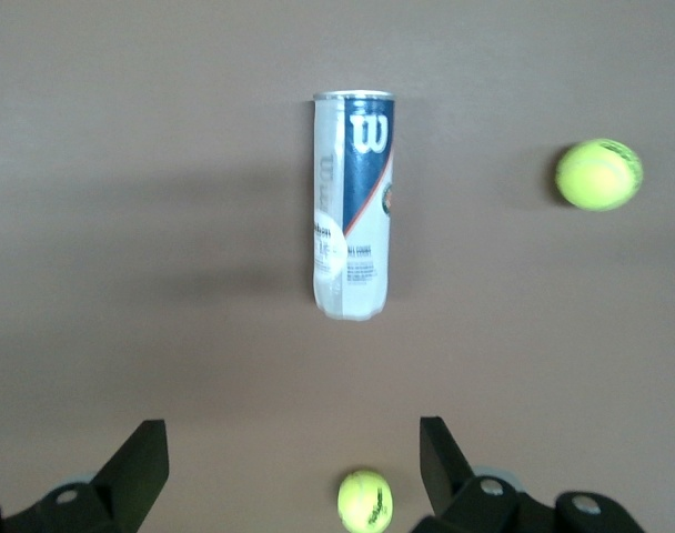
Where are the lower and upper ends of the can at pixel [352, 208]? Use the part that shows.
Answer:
[352, 319] and [351, 90]
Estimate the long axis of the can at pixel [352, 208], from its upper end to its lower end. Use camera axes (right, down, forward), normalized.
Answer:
[0.01, 0.96, 0.29]
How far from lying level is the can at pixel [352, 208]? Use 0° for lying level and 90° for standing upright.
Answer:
0 deg
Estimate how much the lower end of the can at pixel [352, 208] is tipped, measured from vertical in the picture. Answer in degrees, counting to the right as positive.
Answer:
0
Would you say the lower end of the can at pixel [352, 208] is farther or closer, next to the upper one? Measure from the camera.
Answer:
farther
